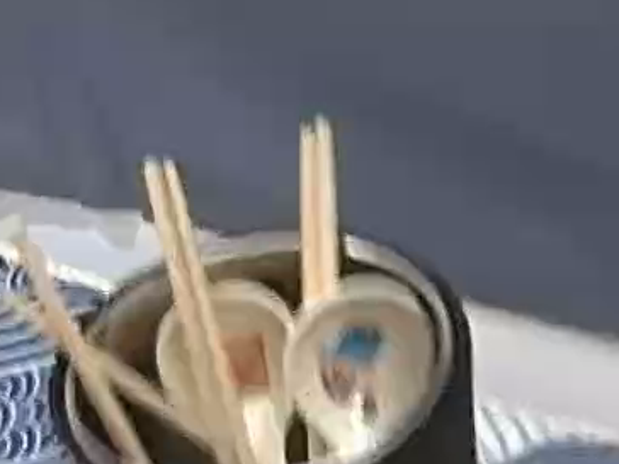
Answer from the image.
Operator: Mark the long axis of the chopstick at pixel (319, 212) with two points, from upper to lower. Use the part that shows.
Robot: (314, 118) and (323, 306)
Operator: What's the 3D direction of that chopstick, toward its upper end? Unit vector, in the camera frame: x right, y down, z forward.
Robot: [-0.05, -1.00, -0.01]
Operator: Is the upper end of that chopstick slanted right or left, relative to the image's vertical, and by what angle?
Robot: 3 deg left
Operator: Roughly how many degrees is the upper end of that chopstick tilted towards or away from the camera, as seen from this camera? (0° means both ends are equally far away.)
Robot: 0 deg
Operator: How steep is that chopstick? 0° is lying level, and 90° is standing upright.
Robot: 58 deg
